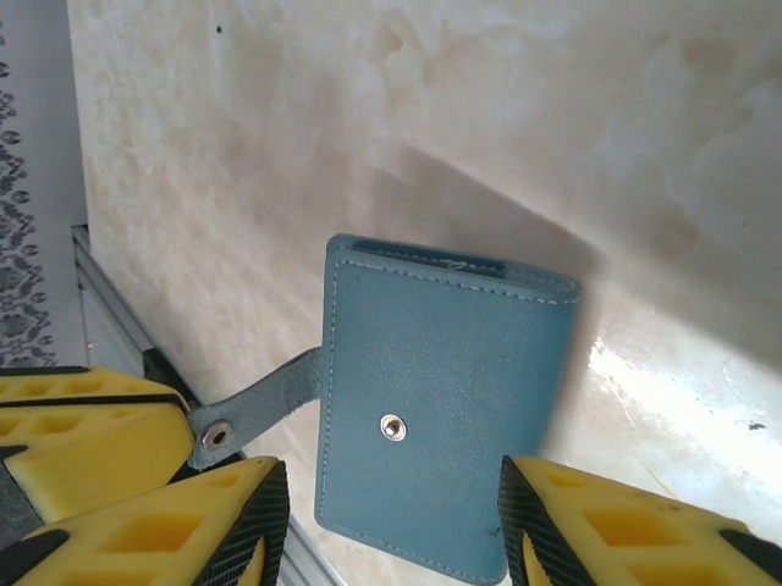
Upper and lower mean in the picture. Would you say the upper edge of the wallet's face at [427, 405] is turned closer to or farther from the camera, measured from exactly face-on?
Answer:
Closer to the camera.
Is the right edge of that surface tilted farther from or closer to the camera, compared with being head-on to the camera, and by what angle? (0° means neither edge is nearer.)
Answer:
21 degrees closer to the camera.
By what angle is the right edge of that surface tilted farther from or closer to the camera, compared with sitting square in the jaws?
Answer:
22 degrees closer to the camera.
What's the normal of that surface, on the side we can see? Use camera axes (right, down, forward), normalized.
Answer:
(-0.37, 0.28, -0.89)
